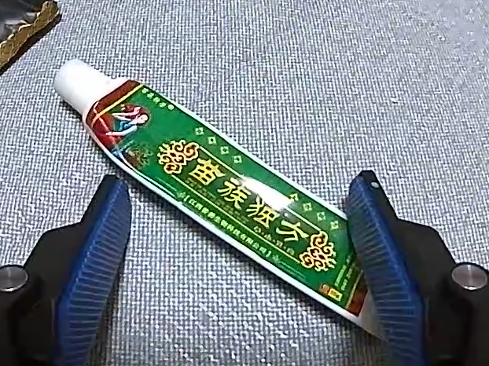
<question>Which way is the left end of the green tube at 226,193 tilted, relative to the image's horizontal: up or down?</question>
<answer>up</answer>
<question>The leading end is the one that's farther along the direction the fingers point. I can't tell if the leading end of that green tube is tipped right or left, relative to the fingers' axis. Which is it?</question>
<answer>left</answer>
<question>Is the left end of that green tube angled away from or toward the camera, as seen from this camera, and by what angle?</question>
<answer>12 degrees away</answer>
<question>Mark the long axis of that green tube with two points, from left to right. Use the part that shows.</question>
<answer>64,63 and 396,312</answer>
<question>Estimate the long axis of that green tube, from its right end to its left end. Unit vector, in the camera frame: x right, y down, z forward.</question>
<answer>x=-0.79, y=-0.59, z=0.16</answer>
